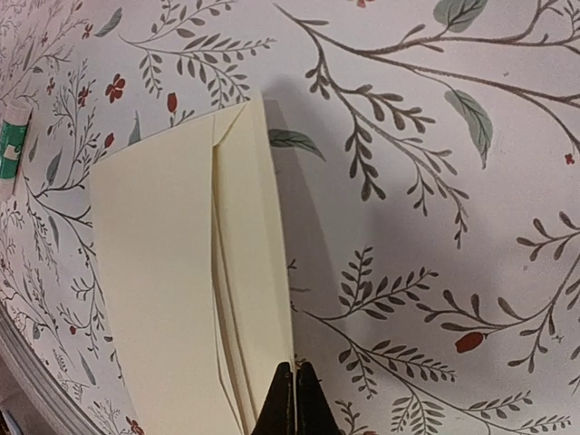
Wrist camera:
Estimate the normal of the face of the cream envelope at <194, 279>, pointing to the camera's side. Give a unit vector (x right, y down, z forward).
(-0.35, 0.11, -0.93)

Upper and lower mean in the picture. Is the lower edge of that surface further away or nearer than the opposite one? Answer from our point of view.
Further away

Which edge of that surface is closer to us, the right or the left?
Right

